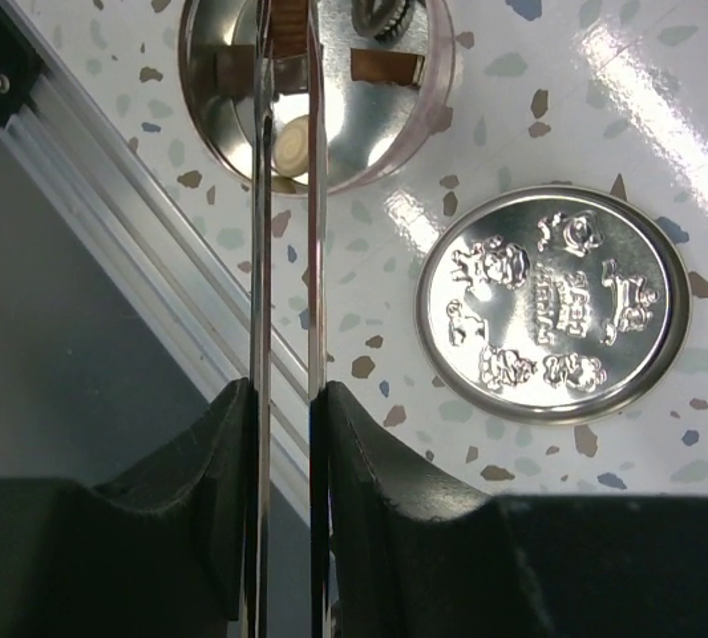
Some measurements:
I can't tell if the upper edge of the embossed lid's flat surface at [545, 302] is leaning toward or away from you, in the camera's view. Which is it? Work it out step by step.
Normal (right, down, forward): x=-0.29, y=0.27, z=-0.92
Result: Toward
